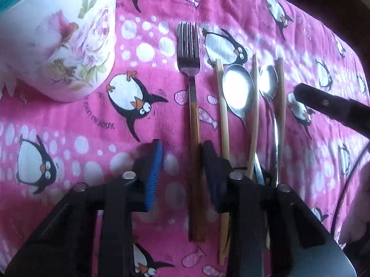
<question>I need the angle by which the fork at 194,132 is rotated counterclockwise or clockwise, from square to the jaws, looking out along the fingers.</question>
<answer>Counterclockwise by 2 degrees</answer>
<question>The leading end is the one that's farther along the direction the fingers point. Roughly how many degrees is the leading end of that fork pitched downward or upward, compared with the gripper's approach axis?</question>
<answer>Upward by 51 degrees</answer>
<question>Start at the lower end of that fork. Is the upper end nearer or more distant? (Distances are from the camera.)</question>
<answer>More distant</answer>
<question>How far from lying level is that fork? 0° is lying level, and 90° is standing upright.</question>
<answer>0 degrees</answer>
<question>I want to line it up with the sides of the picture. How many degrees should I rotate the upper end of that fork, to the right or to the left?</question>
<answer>Turn it to the right by 3 degrees</answer>
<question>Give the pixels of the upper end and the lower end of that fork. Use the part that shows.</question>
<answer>186,21 and 198,242</answer>
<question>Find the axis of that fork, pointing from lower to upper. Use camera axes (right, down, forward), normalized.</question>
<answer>x=-0.03, y=-0.97, z=0.23</answer>
